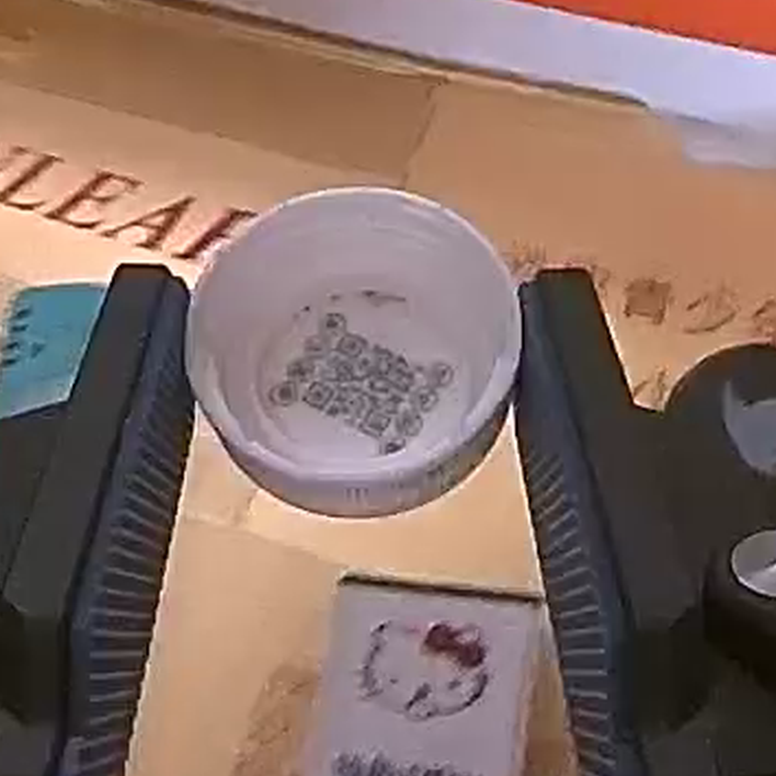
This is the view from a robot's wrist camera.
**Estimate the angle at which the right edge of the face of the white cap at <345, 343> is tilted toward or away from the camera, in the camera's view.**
Toward by 5 deg.

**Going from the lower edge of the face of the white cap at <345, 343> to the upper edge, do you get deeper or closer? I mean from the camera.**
Deeper.

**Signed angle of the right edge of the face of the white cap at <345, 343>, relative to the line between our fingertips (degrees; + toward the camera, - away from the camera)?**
4

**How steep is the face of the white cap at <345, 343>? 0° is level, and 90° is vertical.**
18 deg.

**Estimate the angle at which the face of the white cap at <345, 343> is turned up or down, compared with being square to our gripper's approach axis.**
Up by 41 deg.

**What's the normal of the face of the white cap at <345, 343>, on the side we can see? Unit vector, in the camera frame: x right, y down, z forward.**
[-0.05, -0.13, -0.99]

